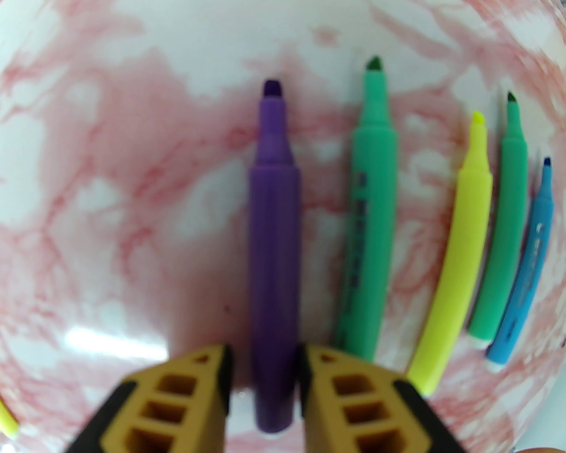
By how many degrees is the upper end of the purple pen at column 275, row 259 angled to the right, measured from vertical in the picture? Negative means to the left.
0
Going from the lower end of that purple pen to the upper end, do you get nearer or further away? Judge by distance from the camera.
Nearer
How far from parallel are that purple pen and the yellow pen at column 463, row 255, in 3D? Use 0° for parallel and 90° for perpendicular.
12°
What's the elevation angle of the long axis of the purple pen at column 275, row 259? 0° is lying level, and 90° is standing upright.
1°
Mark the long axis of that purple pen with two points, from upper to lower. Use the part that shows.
column 273, row 80 and column 273, row 433
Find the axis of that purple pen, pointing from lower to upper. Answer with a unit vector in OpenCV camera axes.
[0.00, -0.99, -0.11]
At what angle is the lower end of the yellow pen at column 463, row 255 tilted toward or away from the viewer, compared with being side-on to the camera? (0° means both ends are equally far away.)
3° away
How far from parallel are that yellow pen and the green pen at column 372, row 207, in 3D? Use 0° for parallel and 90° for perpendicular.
8°
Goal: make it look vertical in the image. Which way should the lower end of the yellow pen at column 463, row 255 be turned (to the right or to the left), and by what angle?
Turn it 13° right
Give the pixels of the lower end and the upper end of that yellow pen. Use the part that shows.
column 414, row 392 and column 479, row 111
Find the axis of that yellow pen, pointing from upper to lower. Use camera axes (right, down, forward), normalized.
[-0.20, 0.98, 0.08]
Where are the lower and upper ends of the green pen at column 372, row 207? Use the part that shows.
column 352, row 358 and column 371, row 56
